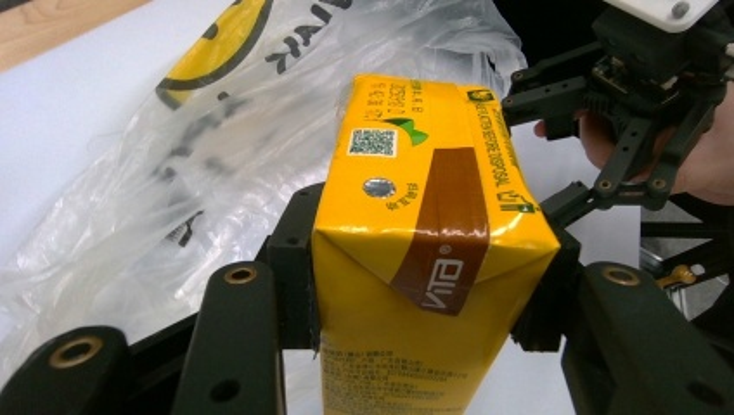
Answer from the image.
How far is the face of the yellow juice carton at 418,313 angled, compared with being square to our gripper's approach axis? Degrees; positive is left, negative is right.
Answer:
3
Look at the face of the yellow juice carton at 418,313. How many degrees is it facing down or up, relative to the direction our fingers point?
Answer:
19 degrees down
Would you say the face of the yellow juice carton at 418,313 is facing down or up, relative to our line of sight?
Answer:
down
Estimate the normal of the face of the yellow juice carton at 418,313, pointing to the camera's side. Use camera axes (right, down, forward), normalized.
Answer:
(-0.06, 0.59, -0.81)
